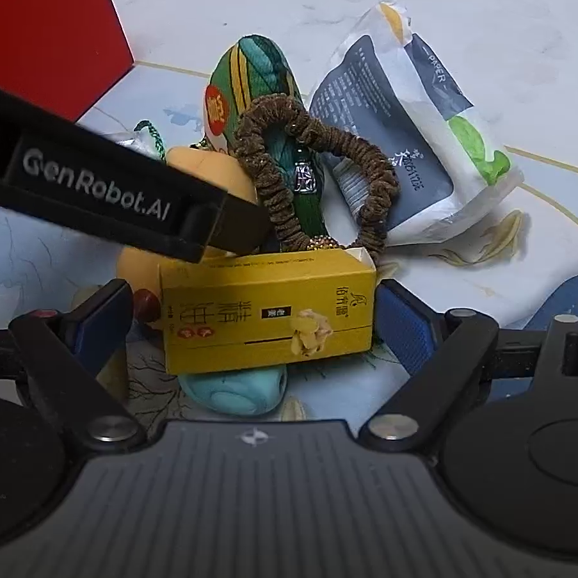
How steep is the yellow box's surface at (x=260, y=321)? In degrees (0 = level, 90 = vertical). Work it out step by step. Normal (right, down, forward): x=0.20, y=0.36, z=-0.91
Up: x=-0.11, y=-0.47, z=-0.87
Result: 53 deg
